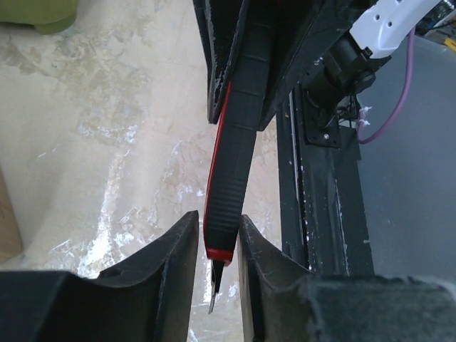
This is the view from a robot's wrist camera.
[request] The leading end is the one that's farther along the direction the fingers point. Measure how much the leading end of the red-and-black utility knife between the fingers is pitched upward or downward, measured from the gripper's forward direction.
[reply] 42° upward.
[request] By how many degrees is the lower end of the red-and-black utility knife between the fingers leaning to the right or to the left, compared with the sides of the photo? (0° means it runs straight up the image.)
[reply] 10° to the left.
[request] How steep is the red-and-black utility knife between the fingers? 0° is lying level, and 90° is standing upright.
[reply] 24°.
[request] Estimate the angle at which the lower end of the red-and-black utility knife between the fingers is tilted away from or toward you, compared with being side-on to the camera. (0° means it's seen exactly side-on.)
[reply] 4° toward me.
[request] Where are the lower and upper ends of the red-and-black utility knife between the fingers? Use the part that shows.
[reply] <206, 312> and <261, 0>
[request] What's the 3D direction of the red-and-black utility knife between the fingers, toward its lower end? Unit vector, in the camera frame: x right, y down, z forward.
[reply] [-0.17, 0.98, -0.01]
